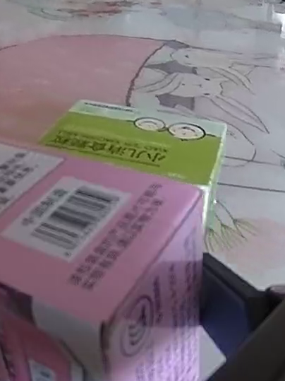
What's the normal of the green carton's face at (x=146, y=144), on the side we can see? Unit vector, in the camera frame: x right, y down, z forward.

(0.07, -0.83, -0.55)

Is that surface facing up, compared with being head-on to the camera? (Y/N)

Y

